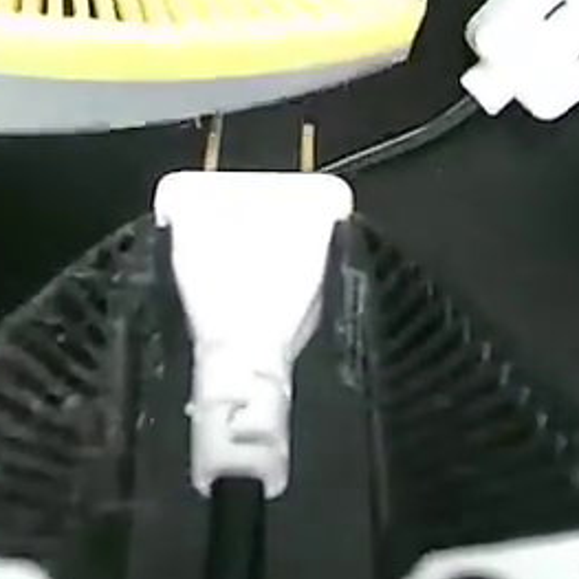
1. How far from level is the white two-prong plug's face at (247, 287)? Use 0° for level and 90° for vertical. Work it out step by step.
Normal (right, down, forward): [0.00, -0.41, -0.91]
Up: [-0.01, 0.38, -0.93]
Result: 46°
